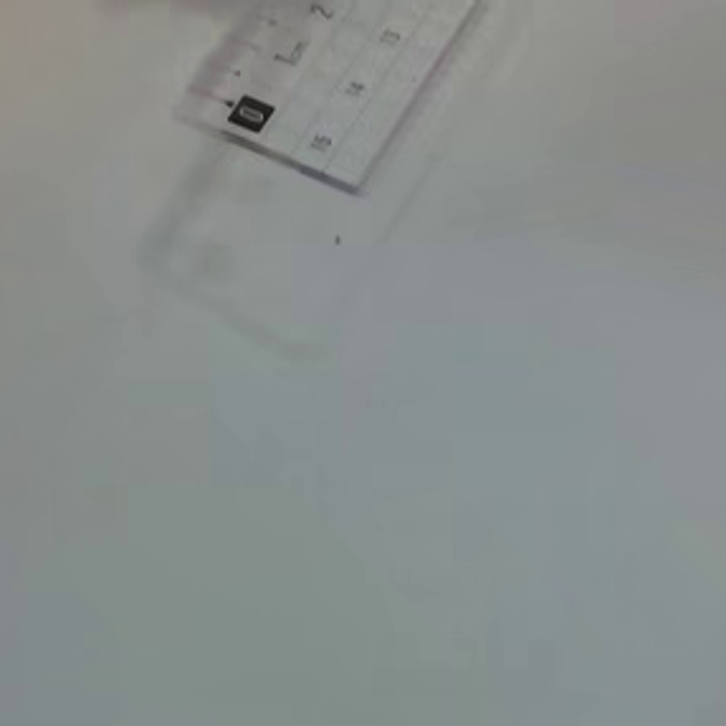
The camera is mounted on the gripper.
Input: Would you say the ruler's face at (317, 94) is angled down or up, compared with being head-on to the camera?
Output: up
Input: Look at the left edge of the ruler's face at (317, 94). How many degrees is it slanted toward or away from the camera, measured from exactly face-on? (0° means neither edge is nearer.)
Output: 6 deg toward
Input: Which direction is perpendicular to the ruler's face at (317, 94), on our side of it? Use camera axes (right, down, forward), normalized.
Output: (0.12, -0.39, -0.91)
